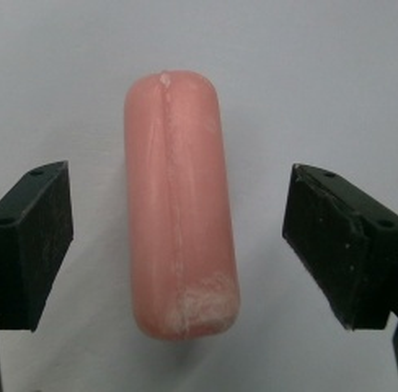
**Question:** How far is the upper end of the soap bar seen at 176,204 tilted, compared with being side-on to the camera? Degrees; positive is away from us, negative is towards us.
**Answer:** 14

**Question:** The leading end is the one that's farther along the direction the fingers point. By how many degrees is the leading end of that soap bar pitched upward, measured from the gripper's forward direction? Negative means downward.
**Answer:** 59

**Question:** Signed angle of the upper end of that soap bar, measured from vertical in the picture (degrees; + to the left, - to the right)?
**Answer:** 4

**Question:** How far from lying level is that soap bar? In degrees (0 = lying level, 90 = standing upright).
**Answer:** 1°

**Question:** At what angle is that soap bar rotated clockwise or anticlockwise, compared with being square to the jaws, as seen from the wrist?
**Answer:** 3° anticlockwise

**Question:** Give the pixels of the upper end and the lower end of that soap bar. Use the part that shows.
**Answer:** 168,72 and 185,339

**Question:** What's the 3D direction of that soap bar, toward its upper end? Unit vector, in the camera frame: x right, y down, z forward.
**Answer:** [-0.08, -0.97, 0.23]

